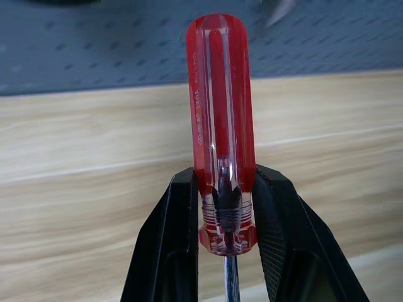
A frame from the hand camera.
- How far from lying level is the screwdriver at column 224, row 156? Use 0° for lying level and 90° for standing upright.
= 34 degrees
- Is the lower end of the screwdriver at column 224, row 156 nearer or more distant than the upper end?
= more distant
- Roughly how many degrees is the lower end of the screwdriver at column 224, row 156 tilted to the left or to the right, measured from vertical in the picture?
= to the right by 3 degrees
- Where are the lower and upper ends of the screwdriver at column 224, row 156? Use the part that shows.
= column 231, row 301 and column 216, row 13
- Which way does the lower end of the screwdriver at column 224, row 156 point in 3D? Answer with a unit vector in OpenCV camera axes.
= (0.07, 0.99, 0.16)
